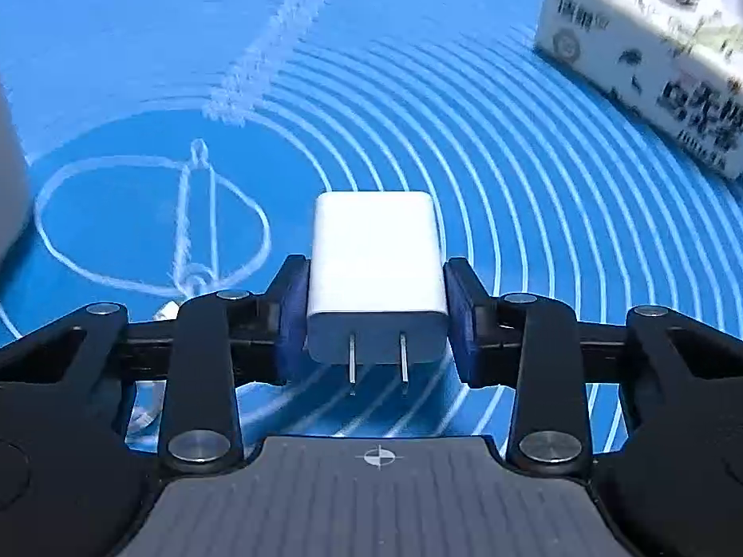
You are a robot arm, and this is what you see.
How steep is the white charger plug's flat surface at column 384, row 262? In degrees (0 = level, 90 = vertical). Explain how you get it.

Normal (right, down, forward): (0.02, -0.61, -0.79)
Up: (0.06, -0.58, -0.81)
Result: 3°

